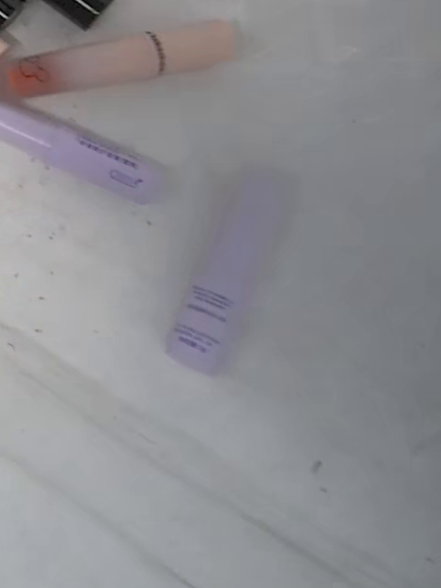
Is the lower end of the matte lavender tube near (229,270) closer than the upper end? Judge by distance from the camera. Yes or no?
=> yes
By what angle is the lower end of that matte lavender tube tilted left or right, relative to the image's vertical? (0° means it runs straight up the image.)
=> 23° left
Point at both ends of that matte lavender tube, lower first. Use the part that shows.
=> (189,367) and (270,172)
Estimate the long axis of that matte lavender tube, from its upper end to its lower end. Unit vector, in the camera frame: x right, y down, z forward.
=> (-0.39, 0.90, -0.20)
